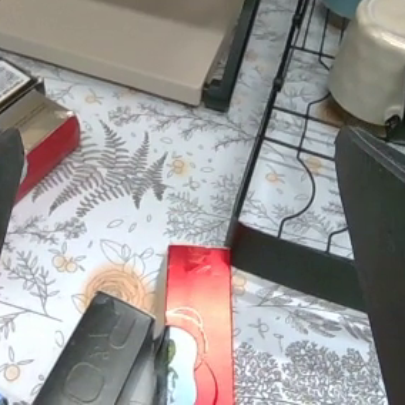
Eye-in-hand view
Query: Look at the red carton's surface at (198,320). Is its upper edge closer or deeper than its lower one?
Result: deeper
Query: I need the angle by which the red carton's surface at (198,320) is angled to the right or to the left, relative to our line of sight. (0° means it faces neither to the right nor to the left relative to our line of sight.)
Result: to the right by 5°
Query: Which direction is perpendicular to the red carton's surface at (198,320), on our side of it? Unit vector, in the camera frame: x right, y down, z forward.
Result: x=0.09, y=-0.58, z=-0.81
